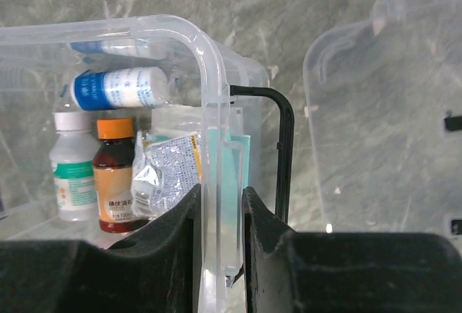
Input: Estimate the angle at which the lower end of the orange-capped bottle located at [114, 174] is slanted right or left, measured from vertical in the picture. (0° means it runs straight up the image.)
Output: 3 deg left.
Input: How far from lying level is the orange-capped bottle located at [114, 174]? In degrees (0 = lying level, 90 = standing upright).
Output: 10 deg.
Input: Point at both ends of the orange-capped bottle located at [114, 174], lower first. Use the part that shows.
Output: [112, 233] and [117, 117]
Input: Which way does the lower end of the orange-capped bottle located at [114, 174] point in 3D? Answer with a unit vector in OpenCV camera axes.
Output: [-0.07, 1.00, 0.06]
